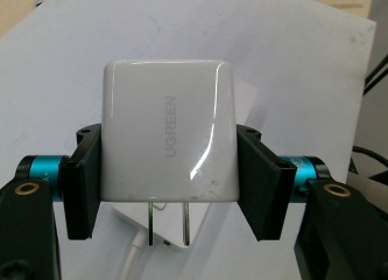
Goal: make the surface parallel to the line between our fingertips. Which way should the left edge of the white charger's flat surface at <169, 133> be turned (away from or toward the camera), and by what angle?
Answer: Turn it toward the camera by 4°
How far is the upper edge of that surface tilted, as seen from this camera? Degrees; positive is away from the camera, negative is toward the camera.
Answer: 6
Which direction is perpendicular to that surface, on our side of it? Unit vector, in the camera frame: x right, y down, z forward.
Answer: [0.13, -0.09, -0.99]
